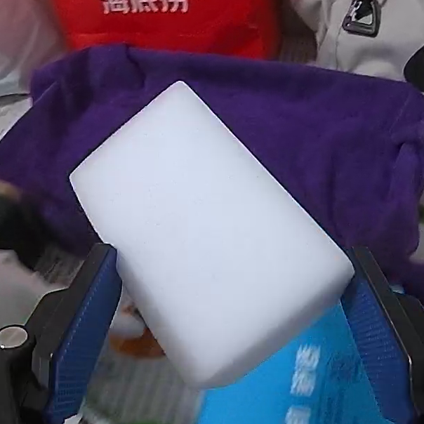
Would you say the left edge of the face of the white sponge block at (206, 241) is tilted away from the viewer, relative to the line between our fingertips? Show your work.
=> Normal (right, down, forward): x=-0.33, y=-0.36, z=-0.87
Line between the fingertips: x=1.00, y=0.01, z=-0.04
Result: yes
